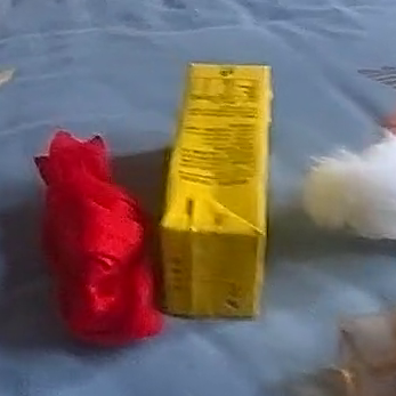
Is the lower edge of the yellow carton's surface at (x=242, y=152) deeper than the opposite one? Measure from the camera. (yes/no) No
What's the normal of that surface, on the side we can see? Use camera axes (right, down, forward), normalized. [-0.03, -0.74, -0.67]
